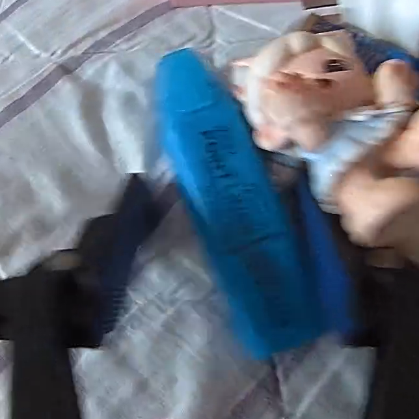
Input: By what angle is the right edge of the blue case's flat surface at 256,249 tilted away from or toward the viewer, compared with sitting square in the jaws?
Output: 5 deg toward
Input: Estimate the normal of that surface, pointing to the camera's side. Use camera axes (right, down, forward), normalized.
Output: (-0.10, -0.17, -0.98)
